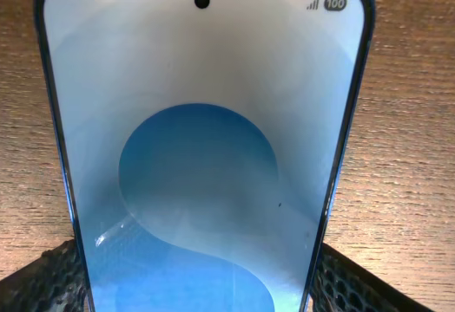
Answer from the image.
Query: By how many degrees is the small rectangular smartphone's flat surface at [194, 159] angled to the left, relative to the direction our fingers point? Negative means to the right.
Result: -2
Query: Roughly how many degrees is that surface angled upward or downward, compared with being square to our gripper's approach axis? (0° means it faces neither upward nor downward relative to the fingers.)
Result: 7 degrees up.
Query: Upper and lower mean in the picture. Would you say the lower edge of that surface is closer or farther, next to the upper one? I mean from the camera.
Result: Farther.
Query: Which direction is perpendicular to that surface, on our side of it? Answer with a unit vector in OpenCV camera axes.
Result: [0.10, 0.33, -0.94]
